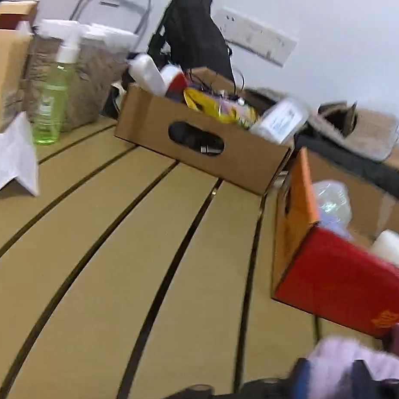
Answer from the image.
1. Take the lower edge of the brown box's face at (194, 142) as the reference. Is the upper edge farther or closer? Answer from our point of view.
closer
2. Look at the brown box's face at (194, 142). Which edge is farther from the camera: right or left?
the left edge
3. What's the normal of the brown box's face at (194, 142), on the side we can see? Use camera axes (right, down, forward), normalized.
[-0.24, 0.45, -0.86]
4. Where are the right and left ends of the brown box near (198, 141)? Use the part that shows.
(279, 174) and (118, 112)
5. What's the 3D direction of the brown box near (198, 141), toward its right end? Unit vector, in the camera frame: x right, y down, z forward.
[0.93, 0.37, -0.06]
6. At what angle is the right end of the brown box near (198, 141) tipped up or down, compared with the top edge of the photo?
21 degrees down
